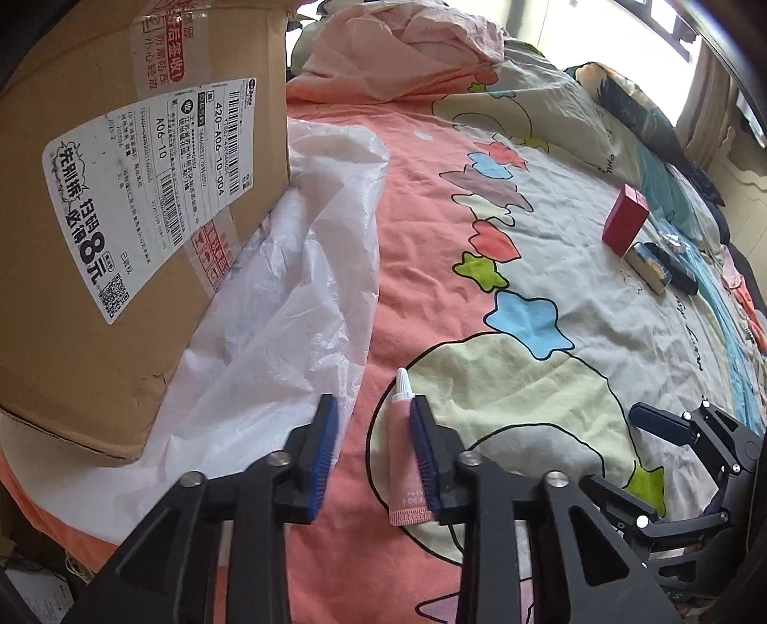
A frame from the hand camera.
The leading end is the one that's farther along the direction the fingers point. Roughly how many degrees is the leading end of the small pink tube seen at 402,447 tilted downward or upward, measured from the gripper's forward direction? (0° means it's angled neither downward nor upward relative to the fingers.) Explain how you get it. Ends: upper 396,368; lower 407,525
Axis, lower to upper (right, down, forward): [-0.06, -0.81, 0.58]
Fingers: [-0.05, -0.21, 0.98]
Result: Up by 42 deg
